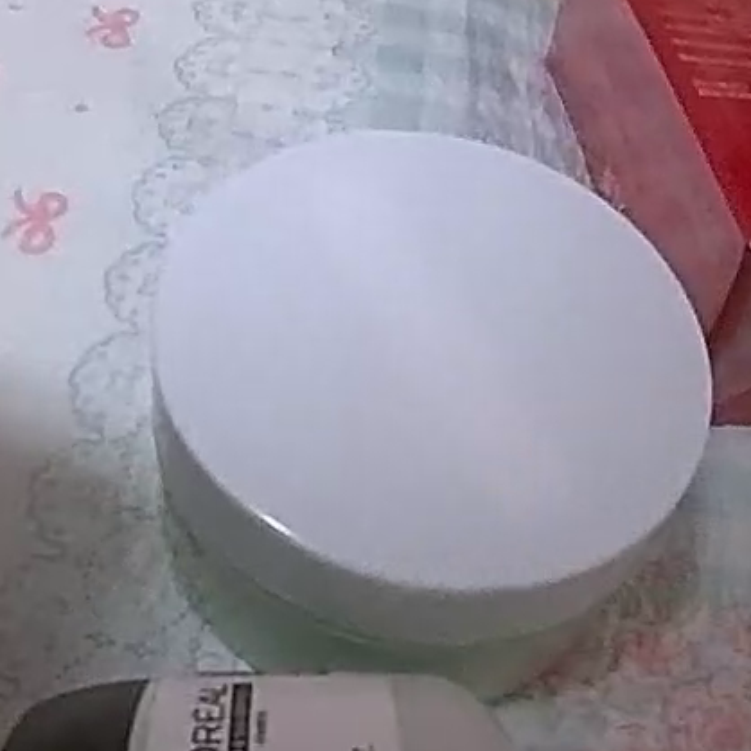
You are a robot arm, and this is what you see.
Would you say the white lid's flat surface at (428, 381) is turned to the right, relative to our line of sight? yes
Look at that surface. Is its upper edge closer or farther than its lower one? farther
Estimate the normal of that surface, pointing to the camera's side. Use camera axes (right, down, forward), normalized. [0.11, -0.54, -0.83]
